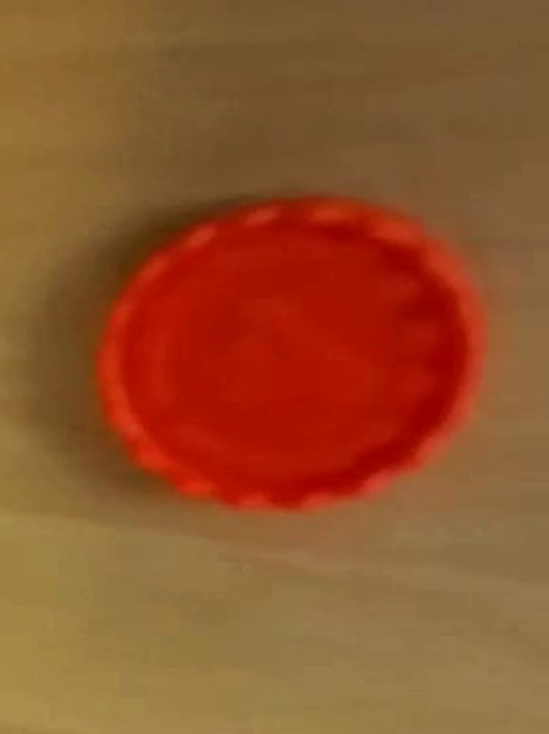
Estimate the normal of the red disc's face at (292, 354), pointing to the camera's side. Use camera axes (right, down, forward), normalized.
[-0.01, 0.28, -0.96]
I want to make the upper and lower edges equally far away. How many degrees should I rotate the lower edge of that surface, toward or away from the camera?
Turn it toward the camera by 16°.
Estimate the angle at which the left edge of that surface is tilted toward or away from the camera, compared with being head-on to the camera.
0°.
